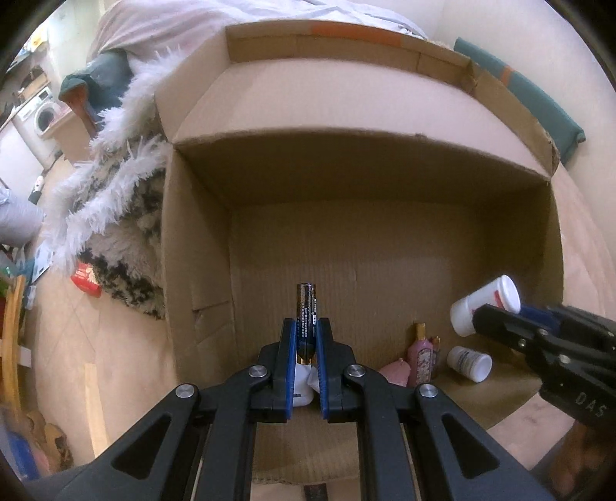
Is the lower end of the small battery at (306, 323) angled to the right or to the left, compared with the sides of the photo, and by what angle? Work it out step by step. Ends: lower (305, 364); upper (307, 283)
Result: Left by 1°.
